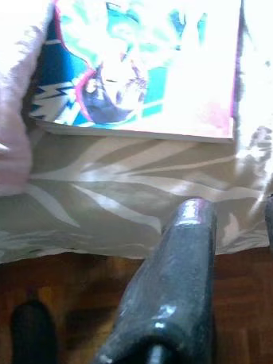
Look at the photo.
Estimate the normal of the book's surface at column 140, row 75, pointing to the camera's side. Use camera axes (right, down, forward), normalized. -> (-0.20, -0.12, -0.97)
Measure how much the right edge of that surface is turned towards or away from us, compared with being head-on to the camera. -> 11° towards
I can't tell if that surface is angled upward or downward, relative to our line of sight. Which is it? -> up
